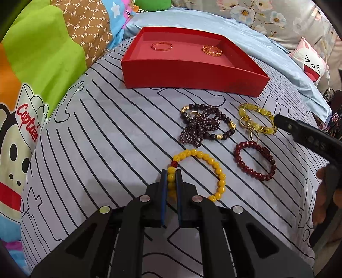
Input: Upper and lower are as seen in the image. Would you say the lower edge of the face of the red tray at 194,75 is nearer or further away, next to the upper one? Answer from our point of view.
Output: further away
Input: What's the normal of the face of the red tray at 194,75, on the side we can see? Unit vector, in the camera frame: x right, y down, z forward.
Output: (0.05, 0.88, -0.47)
